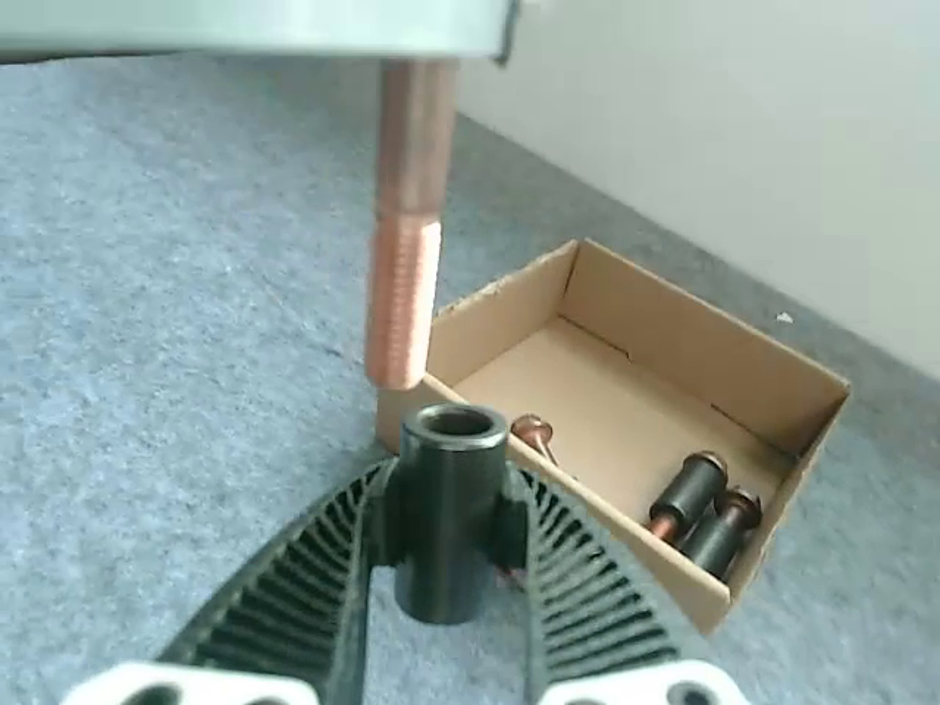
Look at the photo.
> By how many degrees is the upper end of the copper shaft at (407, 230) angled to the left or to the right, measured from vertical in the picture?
Right by 6 degrees
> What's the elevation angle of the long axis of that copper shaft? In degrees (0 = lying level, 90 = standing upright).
77 degrees
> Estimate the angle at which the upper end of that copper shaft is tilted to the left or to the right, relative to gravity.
Left by 1 degree
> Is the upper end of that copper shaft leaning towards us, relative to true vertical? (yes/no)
No
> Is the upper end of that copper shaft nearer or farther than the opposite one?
Nearer
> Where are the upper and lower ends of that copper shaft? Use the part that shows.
(424, 56) and (391, 388)
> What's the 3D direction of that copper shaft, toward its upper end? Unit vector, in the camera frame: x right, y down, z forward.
x=0.14, y=-0.89, z=-0.43
